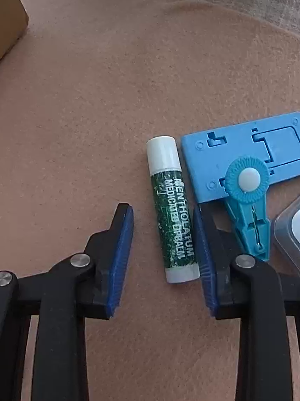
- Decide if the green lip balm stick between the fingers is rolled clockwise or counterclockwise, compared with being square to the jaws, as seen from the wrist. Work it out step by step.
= Ends: upper <160, 136>; lower <183, 283>
Axis, lower to upper (right, down, forward): (-0.13, -0.97, 0.19)
Fingers: (0.04, -0.46, 0.89)
Result: Counterclockwise
